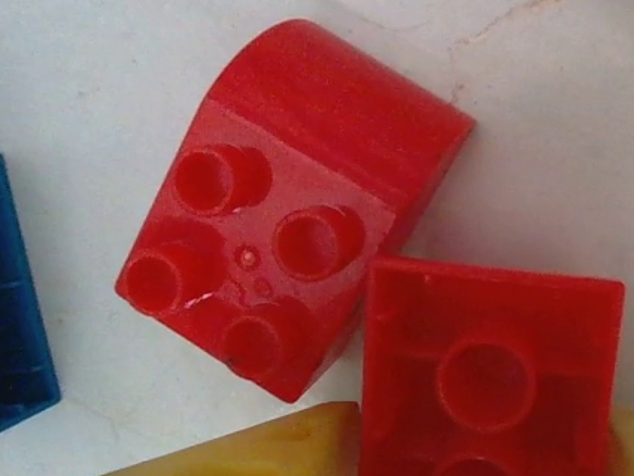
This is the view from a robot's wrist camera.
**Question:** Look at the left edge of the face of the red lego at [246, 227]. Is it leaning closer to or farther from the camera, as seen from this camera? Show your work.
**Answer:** Normal (right, down, forward): x=-0.36, y=0.13, z=-0.92
Result: Farther from the camera

